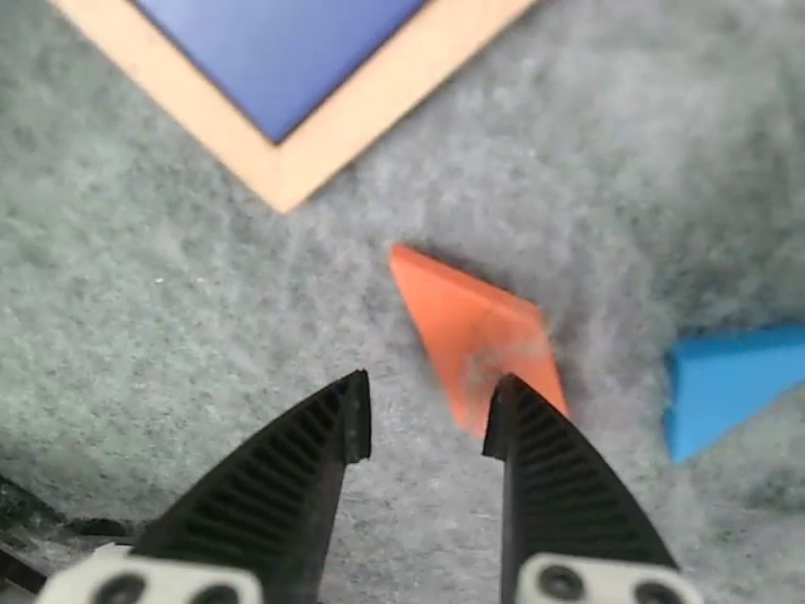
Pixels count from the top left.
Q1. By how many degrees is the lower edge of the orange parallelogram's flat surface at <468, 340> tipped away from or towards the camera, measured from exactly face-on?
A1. away by 35°

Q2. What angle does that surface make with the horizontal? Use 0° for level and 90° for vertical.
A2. 3°

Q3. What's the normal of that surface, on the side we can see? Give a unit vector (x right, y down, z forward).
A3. [-0.12, 0.51, -0.85]

